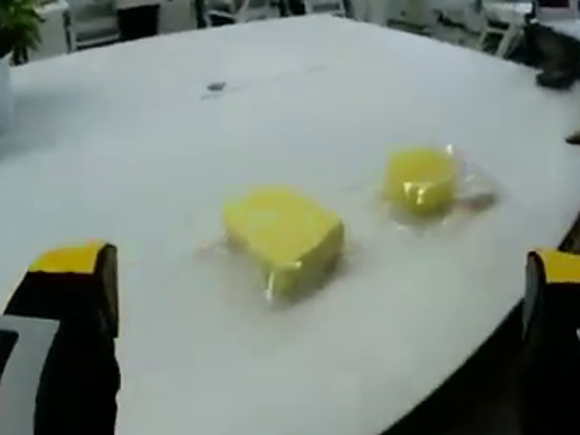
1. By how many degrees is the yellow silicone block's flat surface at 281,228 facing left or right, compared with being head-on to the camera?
Left by 4 deg.
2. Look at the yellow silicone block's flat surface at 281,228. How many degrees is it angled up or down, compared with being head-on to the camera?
Up by 44 deg.
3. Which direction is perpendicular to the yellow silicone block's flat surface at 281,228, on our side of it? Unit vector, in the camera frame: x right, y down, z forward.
(-0.03, -0.71, -0.70)
